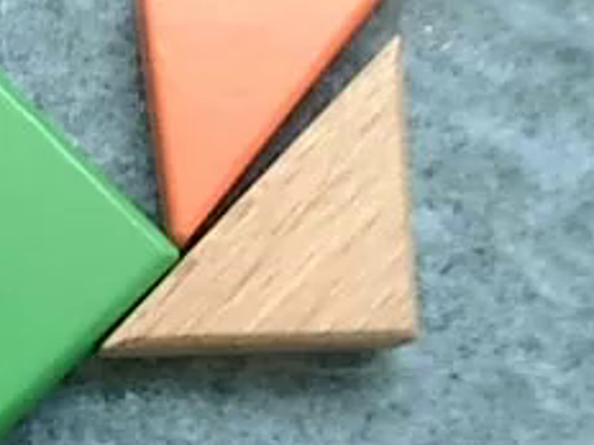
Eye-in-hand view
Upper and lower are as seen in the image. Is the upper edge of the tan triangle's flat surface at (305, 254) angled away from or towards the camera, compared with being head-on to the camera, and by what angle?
15 degrees away.

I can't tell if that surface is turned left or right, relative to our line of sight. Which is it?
Right.

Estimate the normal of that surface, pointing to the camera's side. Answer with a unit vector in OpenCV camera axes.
x=0.23, y=-0.28, z=-0.93

